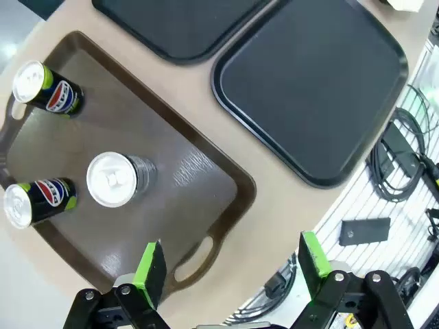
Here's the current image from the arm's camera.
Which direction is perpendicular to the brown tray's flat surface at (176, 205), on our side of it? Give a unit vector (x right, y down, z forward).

[0.05, 0.03, -1.00]

